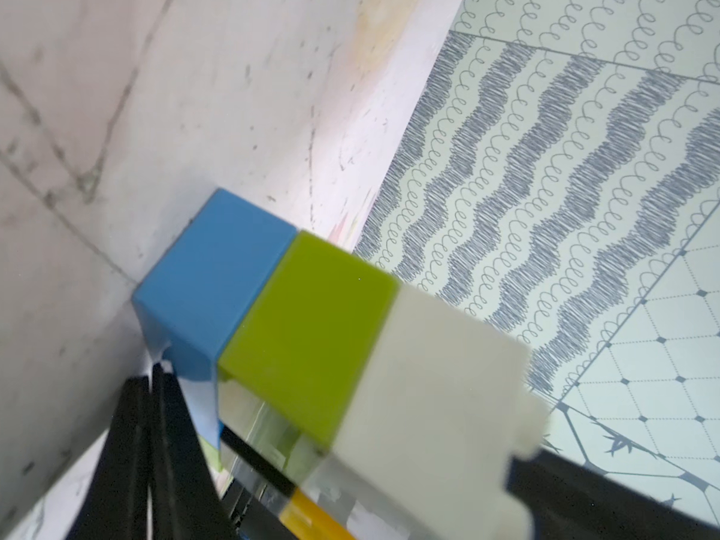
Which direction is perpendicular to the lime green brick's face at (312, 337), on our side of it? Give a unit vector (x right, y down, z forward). [0.22, -0.51, -0.83]
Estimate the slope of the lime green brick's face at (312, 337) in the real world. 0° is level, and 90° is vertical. 90 degrees.
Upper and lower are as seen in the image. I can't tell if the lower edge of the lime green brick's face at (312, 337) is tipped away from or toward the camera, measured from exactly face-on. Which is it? Toward.
